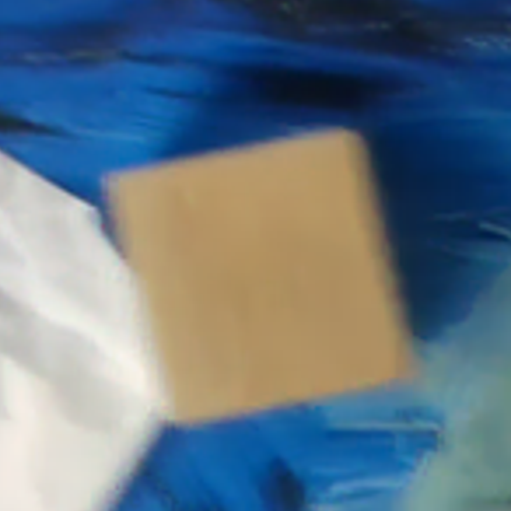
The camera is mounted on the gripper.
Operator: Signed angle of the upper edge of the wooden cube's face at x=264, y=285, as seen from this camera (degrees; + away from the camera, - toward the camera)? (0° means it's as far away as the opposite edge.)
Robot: -4
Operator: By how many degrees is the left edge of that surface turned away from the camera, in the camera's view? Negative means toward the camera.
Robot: 7
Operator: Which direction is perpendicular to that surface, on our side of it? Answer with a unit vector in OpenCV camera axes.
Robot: x=-0.12, y=0.05, z=-0.99
